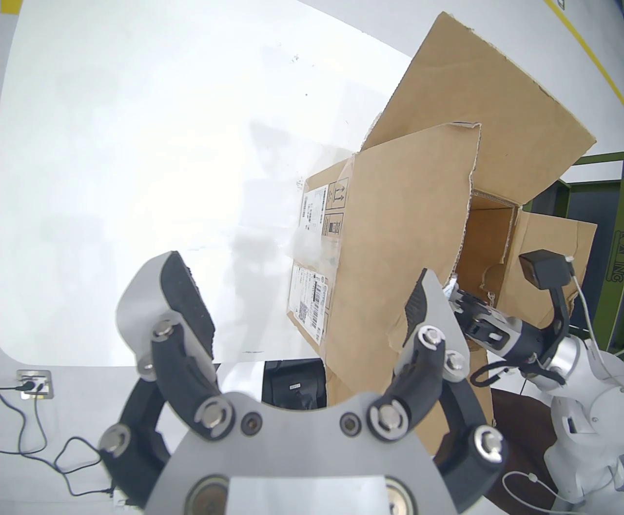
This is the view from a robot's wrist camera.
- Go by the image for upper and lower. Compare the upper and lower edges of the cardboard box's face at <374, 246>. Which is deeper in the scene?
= upper
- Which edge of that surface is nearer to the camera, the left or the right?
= right
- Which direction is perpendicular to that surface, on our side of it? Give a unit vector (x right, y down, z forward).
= x=-0.89, y=-0.09, z=-0.45
